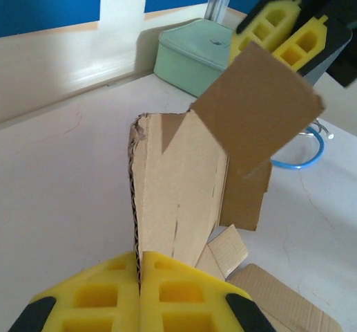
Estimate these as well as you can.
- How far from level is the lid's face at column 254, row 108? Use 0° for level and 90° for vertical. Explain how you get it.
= Normal (right, down, forward): x=-0.45, y=0.06, z=-0.89
Up: x=0.24, y=-0.70, z=-0.68
Result: 63 deg
